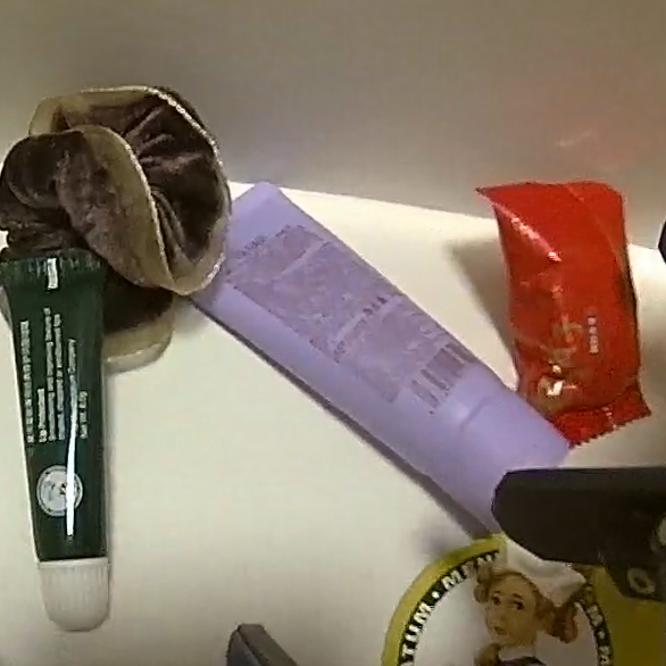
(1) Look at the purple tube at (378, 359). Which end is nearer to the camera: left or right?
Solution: right
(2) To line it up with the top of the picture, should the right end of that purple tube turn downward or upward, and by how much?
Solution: turn it up by 39 deg
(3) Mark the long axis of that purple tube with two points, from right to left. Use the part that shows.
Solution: (536, 492) and (213, 233)
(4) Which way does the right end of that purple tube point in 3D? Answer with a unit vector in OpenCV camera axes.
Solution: [0.75, 0.58, -0.33]
